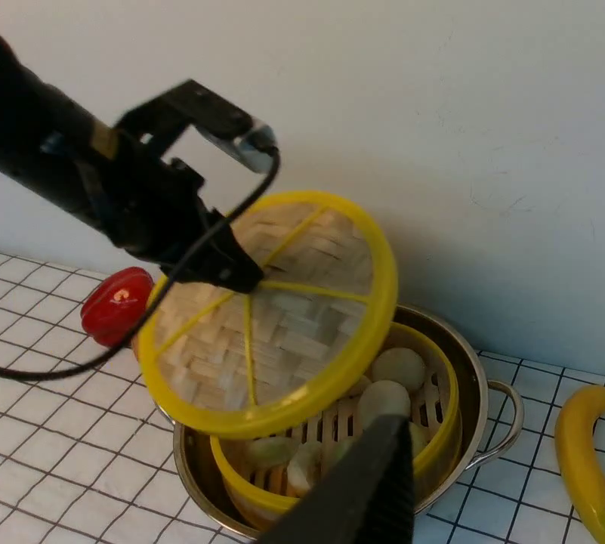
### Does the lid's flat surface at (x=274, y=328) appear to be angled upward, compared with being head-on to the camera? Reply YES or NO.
YES

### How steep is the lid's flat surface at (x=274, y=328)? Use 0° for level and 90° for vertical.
14°

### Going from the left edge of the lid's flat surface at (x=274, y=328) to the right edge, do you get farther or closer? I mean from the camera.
closer

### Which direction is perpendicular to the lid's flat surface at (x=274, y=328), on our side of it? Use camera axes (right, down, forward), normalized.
[-0.33, -0.61, -0.73]

